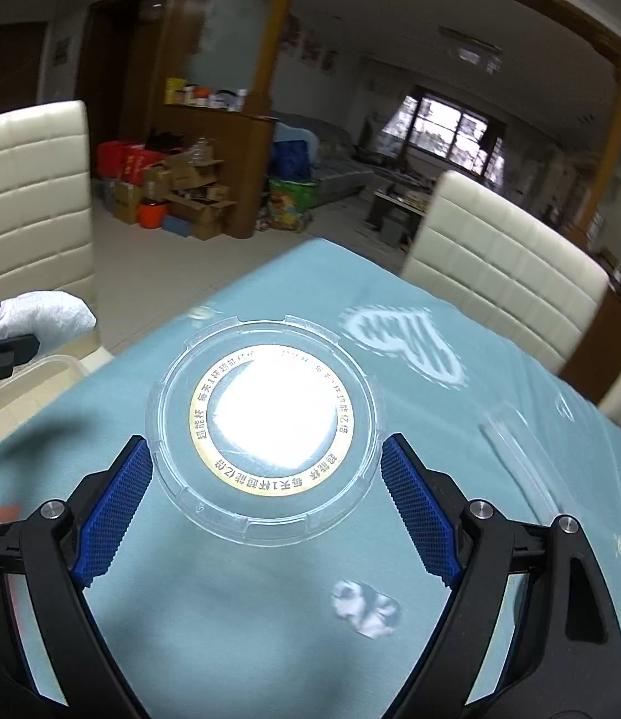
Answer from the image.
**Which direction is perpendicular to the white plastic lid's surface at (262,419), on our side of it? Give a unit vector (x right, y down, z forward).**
[0.16, -0.48, -0.86]

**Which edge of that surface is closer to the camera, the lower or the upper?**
the lower edge

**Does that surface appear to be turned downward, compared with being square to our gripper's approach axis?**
no

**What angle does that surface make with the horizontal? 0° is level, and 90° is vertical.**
20°

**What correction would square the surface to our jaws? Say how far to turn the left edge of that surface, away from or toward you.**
turn it 3° away from me

